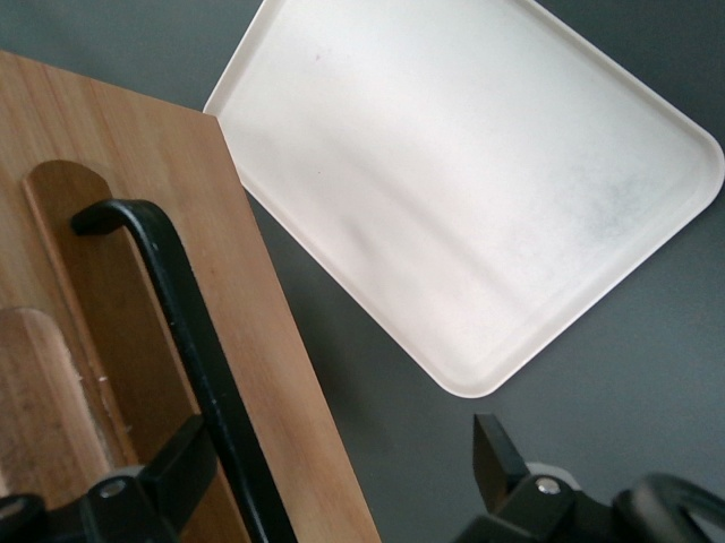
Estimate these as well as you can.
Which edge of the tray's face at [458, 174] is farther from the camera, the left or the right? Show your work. Normal (right, down, forward): (-0.39, 0.15, -0.91)
Result: The left edge.
